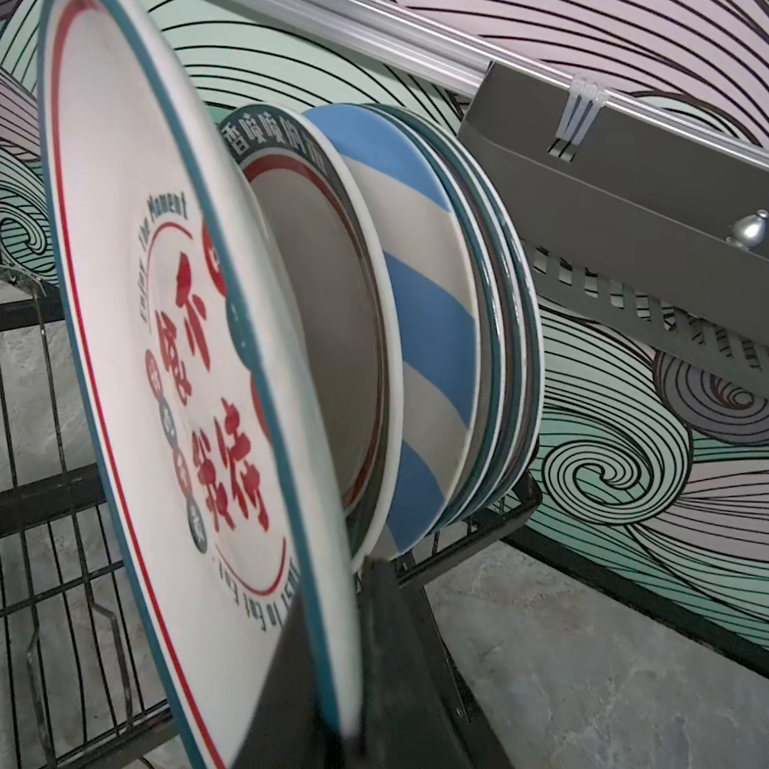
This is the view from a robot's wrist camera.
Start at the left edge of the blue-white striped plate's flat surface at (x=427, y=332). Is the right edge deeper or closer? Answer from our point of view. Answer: Closer.
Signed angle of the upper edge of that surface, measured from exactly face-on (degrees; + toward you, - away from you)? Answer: 6
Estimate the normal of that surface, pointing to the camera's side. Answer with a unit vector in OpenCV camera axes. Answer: x=-0.67, y=0.14, z=-0.73
